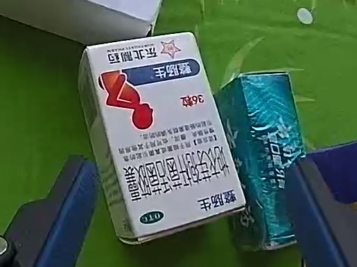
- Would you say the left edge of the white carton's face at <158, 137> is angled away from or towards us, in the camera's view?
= towards
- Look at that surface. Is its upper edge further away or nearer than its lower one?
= further away
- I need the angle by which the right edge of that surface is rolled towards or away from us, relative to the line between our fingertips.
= 17° away
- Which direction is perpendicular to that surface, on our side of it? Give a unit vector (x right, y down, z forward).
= [0.29, -0.22, -0.93]
